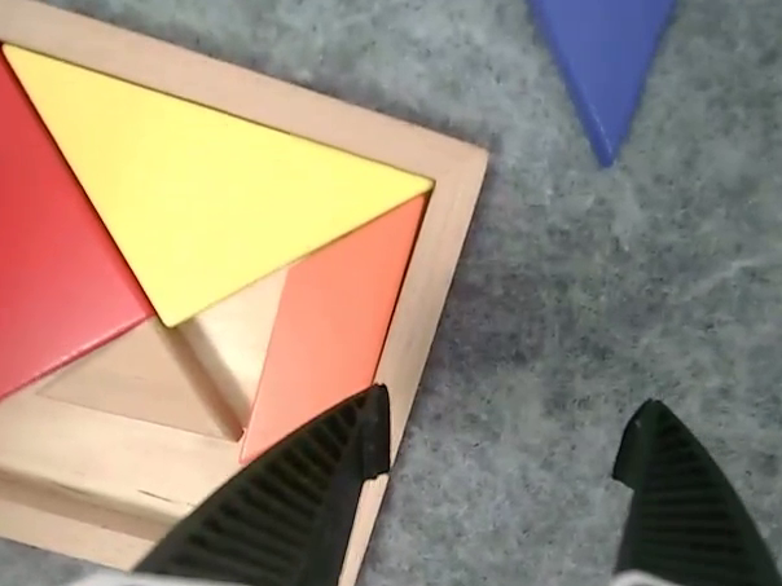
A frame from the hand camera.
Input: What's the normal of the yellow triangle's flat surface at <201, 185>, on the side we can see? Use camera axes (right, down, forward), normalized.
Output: [-0.04, 0.12, -0.99]
